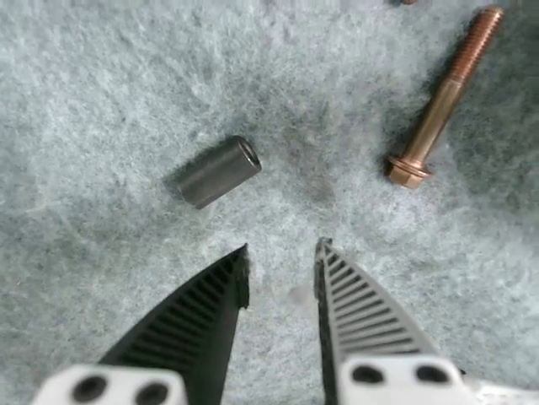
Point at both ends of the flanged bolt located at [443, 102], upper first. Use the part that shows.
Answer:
[494, 5] and [398, 184]
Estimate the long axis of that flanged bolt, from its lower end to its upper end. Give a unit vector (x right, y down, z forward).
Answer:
(0.33, -0.85, -0.42)
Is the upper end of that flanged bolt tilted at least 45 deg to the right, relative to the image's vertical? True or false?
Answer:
False
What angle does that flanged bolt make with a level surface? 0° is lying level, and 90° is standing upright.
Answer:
2 deg
